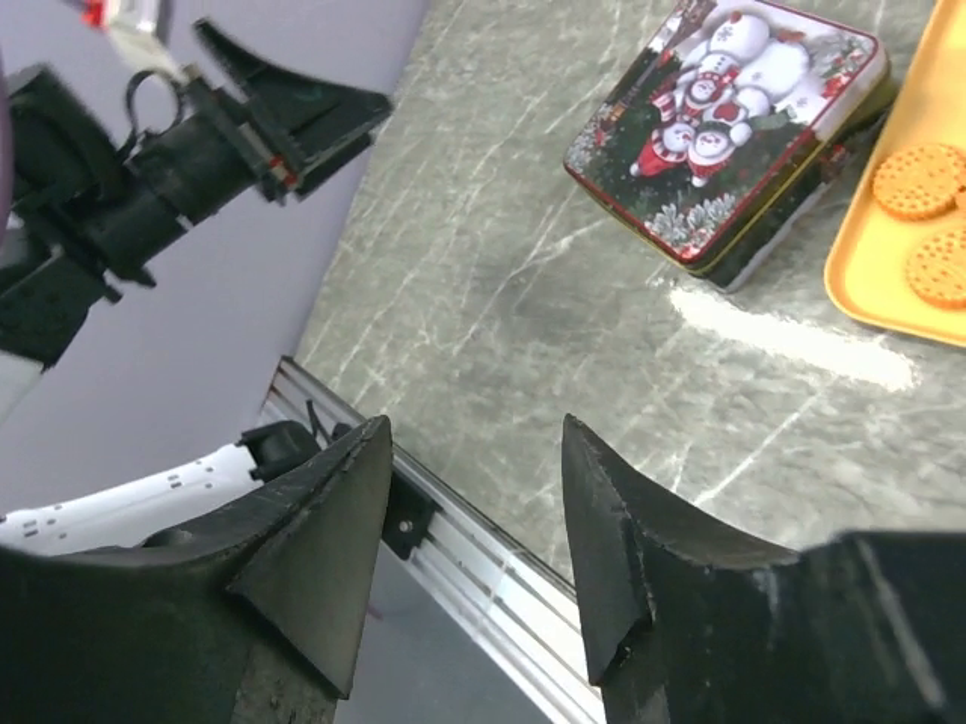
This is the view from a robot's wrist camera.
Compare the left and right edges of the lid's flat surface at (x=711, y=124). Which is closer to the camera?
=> Right
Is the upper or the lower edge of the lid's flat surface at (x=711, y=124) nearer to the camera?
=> Lower
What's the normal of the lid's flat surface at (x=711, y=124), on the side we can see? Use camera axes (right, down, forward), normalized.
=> [-0.68, -0.22, -0.70]
